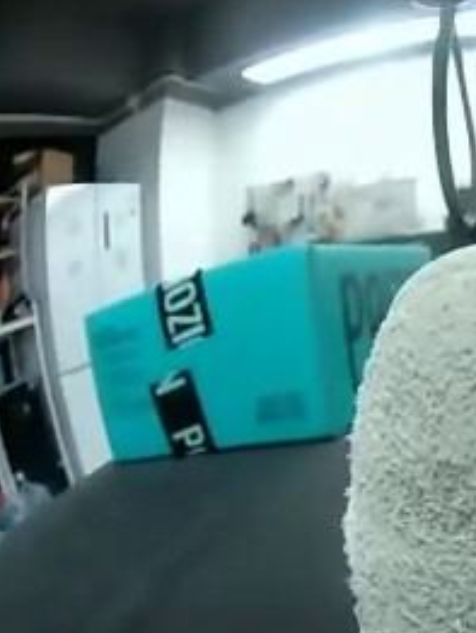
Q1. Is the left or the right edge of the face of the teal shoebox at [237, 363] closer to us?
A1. The right edge.

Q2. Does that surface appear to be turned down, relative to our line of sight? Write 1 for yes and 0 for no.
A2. 1

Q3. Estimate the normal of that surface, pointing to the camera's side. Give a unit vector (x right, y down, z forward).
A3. (-0.54, 0.13, -0.83)

